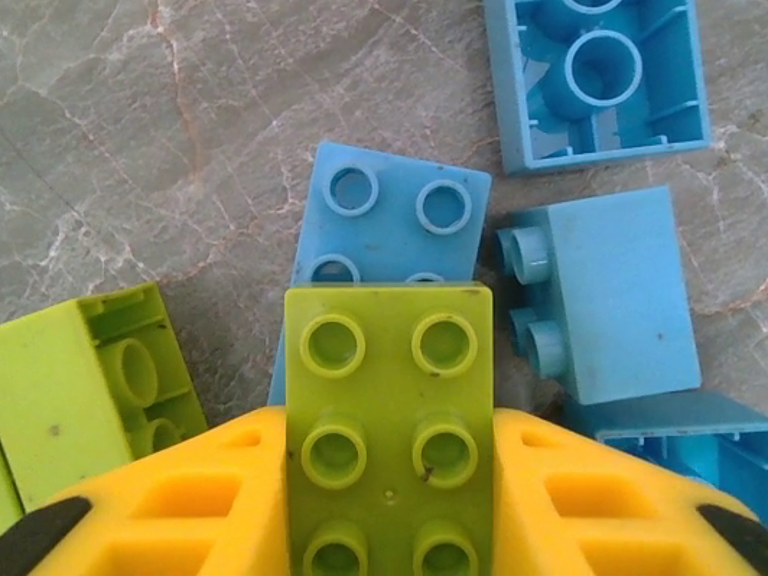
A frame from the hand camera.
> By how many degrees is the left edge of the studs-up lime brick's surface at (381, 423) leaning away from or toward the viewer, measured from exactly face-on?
Away from the viewer by 2°.
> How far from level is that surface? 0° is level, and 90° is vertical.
2°.
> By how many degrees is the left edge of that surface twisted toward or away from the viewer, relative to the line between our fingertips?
0°.
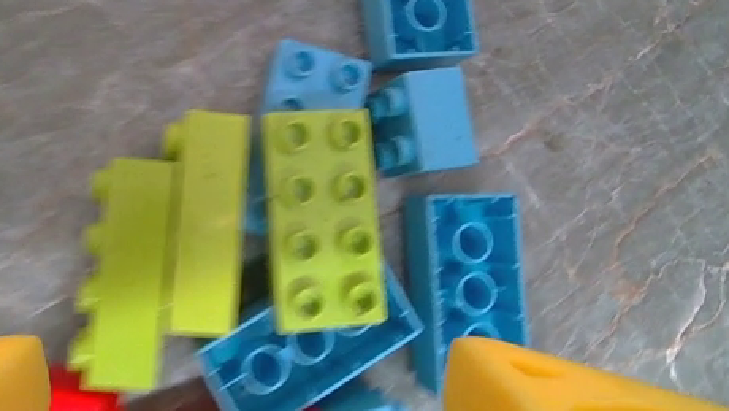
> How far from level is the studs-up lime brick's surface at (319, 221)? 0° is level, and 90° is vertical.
1°.
